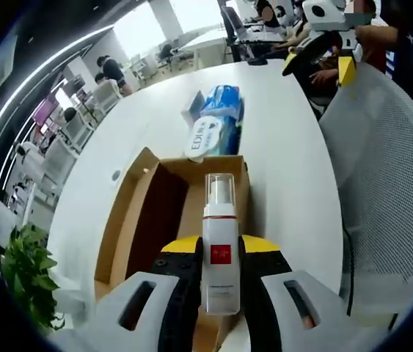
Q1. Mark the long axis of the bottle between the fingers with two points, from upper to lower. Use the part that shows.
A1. (219, 174) and (220, 314)

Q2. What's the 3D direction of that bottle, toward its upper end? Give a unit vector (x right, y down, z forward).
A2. (0.04, -0.82, 0.57)

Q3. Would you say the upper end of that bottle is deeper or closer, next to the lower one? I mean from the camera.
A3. deeper

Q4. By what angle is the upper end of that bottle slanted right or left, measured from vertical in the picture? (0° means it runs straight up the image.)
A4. 0 degrees

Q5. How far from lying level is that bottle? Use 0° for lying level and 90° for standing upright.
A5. 3 degrees

